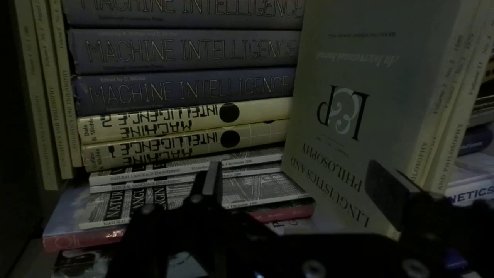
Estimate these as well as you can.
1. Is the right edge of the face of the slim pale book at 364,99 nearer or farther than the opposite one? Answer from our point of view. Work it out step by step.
Normal (right, down, forward): (-0.94, 0.04, -0.34)
Result: Nearer.
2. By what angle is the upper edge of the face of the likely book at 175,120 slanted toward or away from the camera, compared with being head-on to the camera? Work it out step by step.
Normal (right, down, forward): (0.32, 0.26, -0.91)
Result: 11 deg toward.
